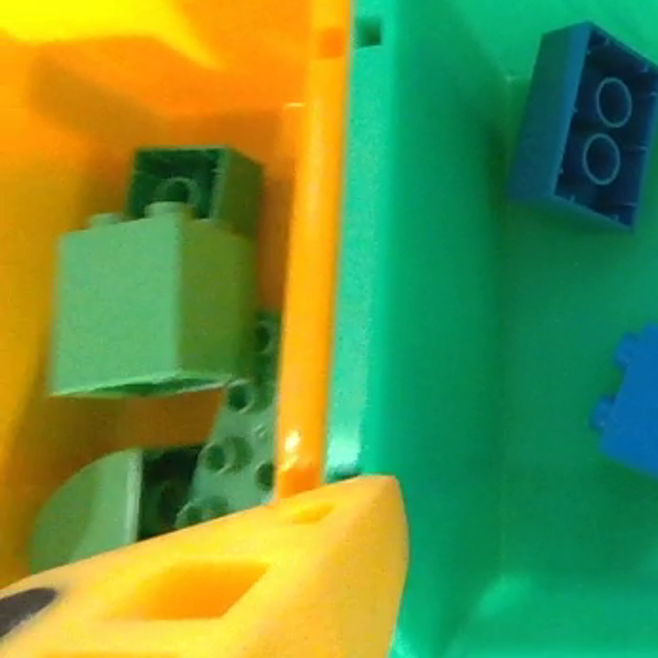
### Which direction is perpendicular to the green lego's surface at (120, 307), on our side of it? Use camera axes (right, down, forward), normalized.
x=-0.47, y=-0.12, z=-0.88

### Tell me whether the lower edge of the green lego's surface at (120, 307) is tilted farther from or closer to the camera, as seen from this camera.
closer to the camera

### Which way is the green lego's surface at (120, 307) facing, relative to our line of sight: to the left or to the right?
to the left

